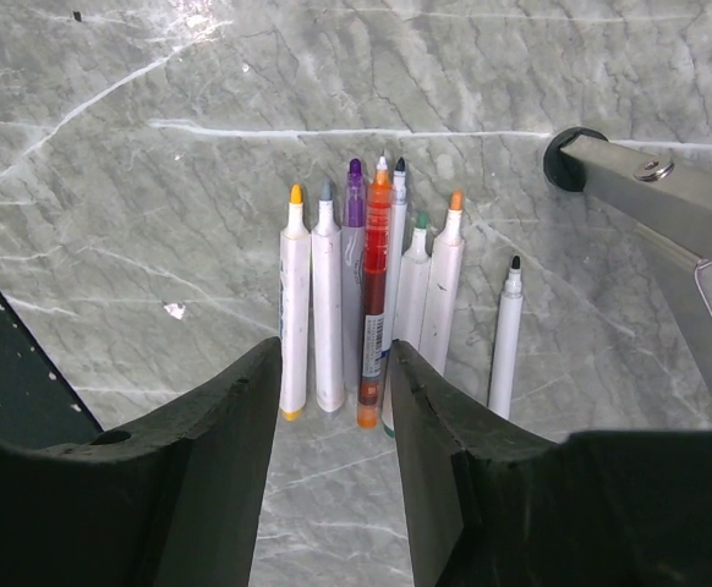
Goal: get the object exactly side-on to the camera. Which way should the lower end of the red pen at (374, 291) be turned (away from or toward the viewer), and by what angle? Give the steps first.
Ends: lower (368, 427); upper (380, 155)
Axis, upper to lower (right, down, forward): (-0.03, 0.92, 0.38)
Result: turn it 24 degrees toward the viewer
